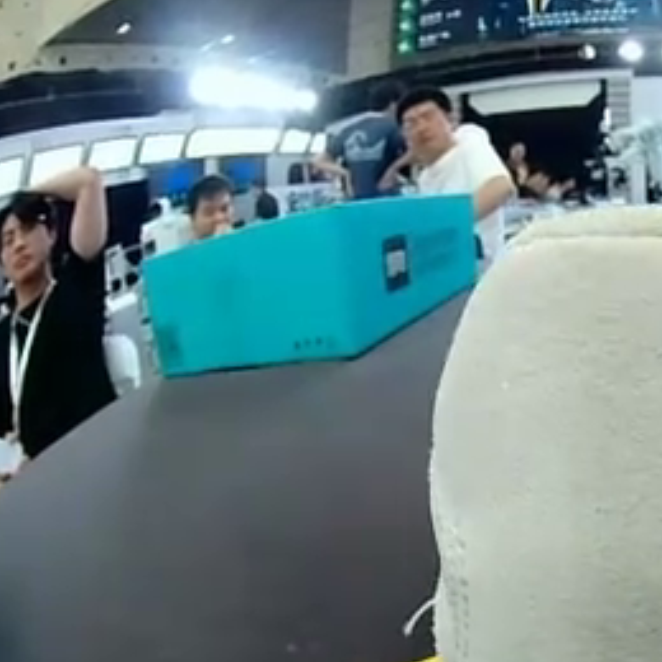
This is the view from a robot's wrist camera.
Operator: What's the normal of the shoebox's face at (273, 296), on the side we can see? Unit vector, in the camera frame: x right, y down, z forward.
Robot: [-0.52, 0.28, -0.81]
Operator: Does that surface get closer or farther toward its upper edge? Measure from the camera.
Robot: Closer.
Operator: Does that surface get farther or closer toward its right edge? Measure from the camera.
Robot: Closer.
